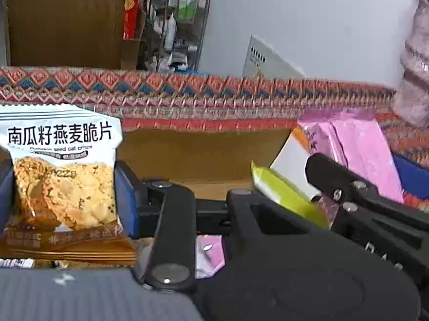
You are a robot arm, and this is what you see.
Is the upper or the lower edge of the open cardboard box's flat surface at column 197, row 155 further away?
Lower.
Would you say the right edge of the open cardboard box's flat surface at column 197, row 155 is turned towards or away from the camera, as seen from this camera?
Away.
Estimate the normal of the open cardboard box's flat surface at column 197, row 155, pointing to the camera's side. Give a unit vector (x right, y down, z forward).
[0.31, 0.63, -0.71]
